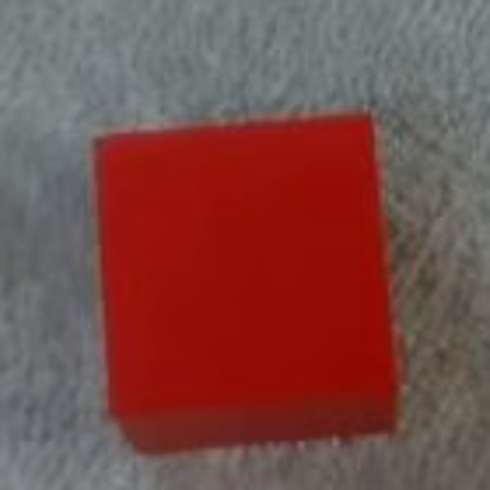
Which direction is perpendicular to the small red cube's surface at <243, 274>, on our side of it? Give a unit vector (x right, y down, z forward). [-0.06, -0.26, -0.96]
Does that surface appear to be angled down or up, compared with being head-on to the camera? up
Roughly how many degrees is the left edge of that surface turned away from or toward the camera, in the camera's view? away from the camera by 4 degrees
